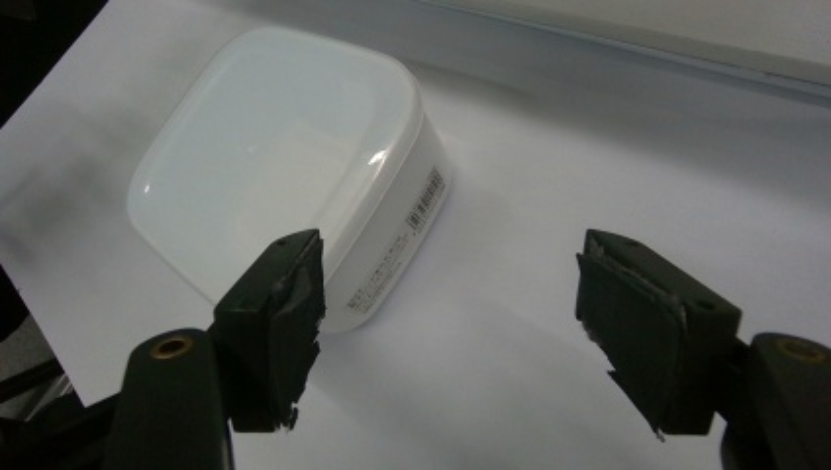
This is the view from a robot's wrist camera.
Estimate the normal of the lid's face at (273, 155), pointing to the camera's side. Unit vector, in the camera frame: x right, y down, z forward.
[-0.36, -0.32, -0.88]
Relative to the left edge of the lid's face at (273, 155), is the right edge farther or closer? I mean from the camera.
closer
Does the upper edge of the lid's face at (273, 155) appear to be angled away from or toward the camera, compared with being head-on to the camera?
away
